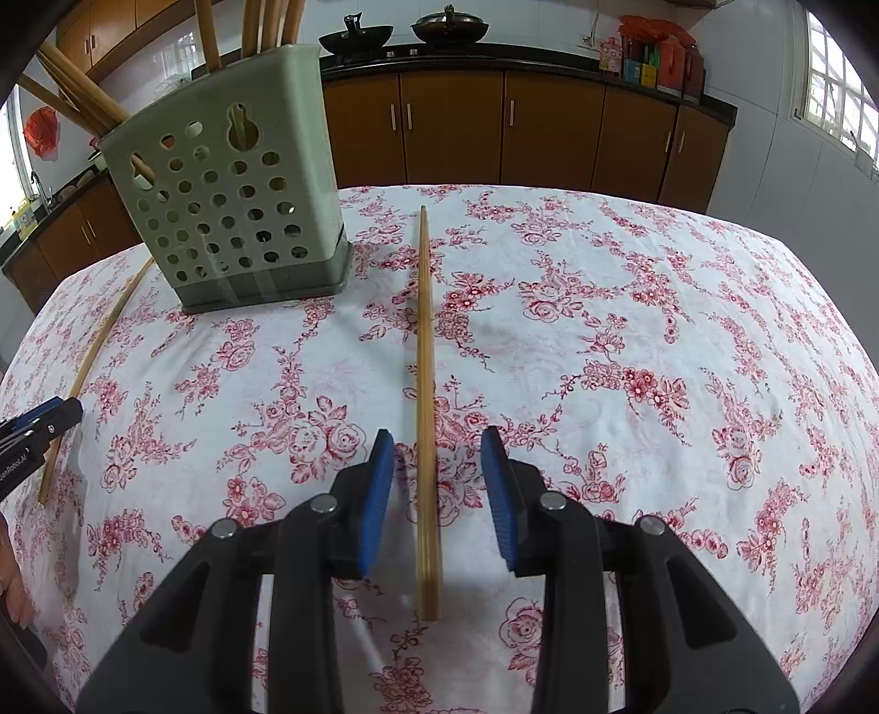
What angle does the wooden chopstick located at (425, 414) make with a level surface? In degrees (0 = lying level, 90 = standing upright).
0°

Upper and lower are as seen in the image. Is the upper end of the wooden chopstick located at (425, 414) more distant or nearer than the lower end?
More distant

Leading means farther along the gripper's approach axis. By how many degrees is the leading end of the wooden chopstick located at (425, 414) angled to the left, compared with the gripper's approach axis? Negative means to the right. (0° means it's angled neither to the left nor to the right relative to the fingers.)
2

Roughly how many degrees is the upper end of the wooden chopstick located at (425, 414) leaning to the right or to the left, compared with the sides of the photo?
1° left

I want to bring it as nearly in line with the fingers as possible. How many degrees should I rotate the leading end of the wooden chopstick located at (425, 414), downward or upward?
Turn it 36° down

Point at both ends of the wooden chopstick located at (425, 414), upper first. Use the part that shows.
(424, 206) and (431, 620)

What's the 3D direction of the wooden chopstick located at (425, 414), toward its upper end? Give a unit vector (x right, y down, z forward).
(-0.04, -0.77, 0.64)

